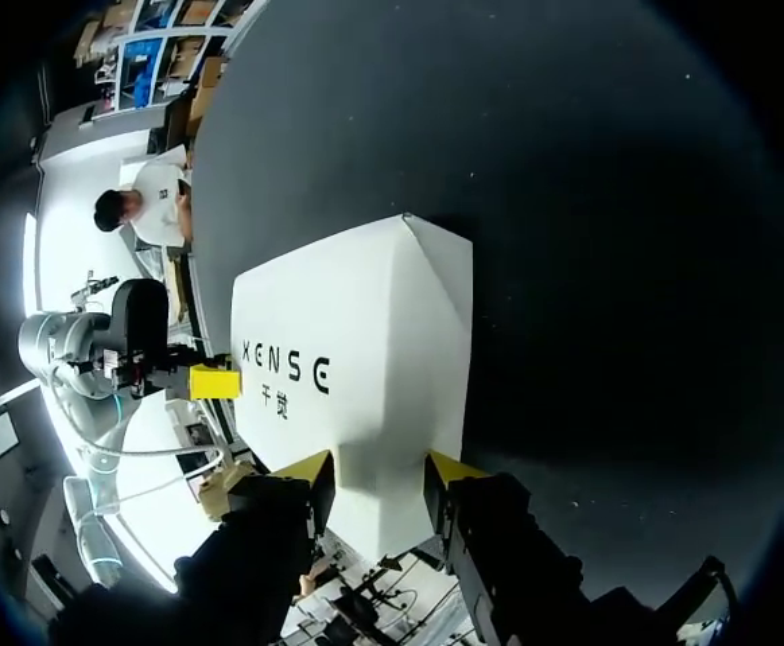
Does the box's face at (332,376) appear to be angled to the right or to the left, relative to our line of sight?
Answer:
left
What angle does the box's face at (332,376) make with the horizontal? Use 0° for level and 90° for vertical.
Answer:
13°
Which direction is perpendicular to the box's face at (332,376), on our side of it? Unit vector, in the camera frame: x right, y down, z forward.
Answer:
[-0.70, -0.01, -0.72]
